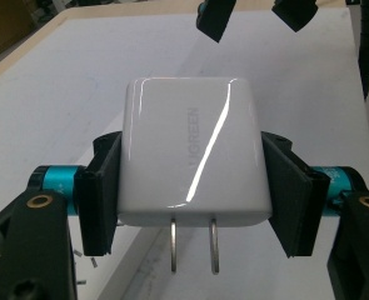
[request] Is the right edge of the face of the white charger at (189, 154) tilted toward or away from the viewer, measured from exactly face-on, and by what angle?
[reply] away by 2 degrees
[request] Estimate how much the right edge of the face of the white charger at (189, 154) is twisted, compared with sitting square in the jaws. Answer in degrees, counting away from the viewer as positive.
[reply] -2
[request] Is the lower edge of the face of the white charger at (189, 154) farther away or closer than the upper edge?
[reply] closer
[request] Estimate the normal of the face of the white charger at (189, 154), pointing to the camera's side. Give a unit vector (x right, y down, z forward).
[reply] [0.02, -0.42, -0.91]
